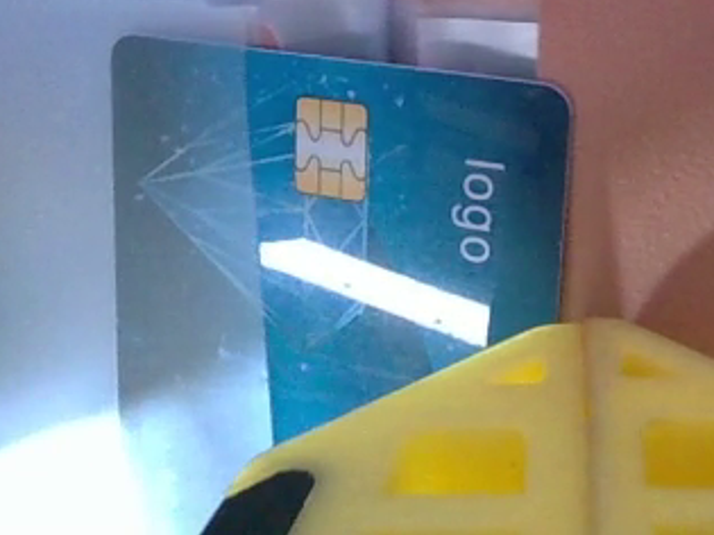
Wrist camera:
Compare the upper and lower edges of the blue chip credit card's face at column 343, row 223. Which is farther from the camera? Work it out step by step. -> Normal (right, down, forward): (-0.46, 0.36, -0.81)
Result: the lower edge
